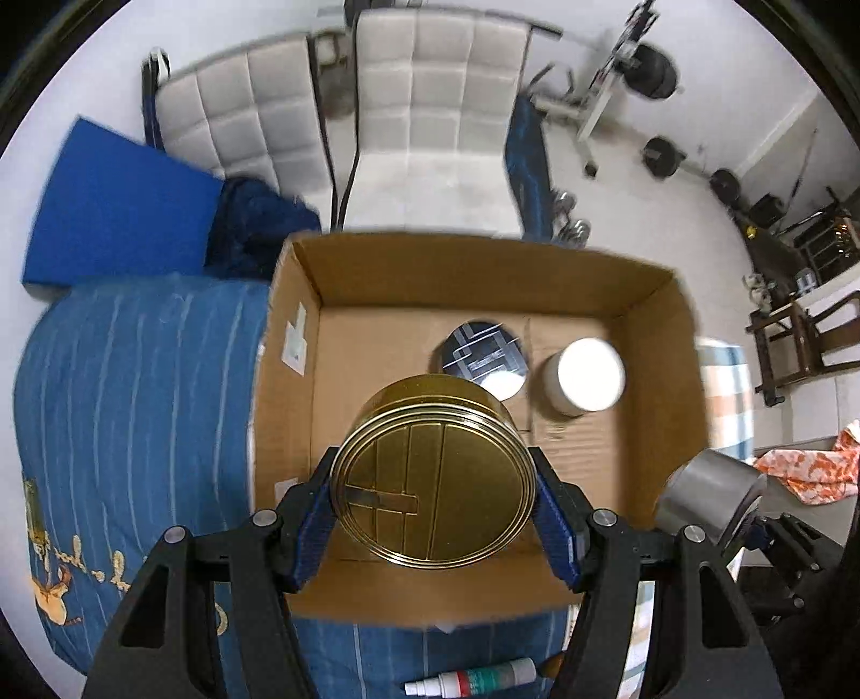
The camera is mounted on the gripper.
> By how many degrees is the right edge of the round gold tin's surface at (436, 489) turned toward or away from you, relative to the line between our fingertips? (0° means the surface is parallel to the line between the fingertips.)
0°
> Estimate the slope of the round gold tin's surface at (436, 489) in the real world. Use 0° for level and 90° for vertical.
19°
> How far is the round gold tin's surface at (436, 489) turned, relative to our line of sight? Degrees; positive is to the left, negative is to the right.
-1
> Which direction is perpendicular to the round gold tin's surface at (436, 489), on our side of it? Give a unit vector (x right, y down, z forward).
(0.00, 0.04, -1.00)
